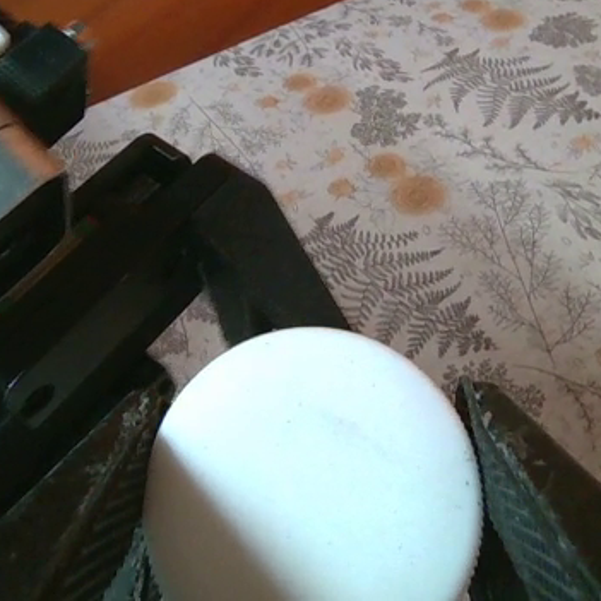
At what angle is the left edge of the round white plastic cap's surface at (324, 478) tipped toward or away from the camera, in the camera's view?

Toward by 2 deg

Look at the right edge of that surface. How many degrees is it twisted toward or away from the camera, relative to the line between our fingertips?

Away by 1 deg

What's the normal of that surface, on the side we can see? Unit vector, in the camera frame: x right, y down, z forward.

x=0.00, y=-0.18, z=-0.98

